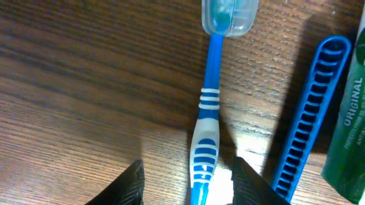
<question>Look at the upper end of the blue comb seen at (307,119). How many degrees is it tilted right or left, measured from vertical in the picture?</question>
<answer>right by 21°</answer>
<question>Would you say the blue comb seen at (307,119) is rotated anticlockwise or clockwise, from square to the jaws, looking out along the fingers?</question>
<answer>clockwise</answer>
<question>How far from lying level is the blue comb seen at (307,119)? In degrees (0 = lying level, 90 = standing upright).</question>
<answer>0°</answer>
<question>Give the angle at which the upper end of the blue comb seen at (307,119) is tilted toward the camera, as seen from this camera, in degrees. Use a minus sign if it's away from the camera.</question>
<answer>12</answer>
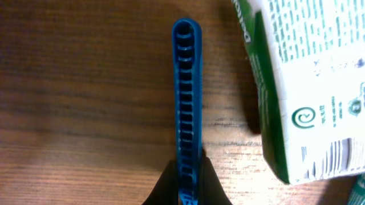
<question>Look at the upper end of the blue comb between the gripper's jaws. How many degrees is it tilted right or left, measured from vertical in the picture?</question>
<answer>left by 1°</answer>
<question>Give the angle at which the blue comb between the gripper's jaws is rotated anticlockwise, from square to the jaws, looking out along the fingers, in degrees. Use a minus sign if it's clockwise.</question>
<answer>1</answer>
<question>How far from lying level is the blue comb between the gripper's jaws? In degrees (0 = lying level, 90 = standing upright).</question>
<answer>1°</answer>
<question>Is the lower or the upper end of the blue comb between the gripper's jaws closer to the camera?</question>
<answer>upper</answer>
